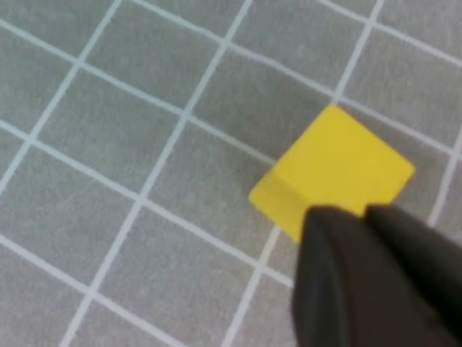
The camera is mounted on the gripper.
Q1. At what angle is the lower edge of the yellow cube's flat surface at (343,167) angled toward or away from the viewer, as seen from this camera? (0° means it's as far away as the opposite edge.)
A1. Toward by 20 degrees

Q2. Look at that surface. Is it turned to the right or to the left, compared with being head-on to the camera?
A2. Right

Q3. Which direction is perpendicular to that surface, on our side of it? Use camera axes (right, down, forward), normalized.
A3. (0.22, -0.30, -0.93)

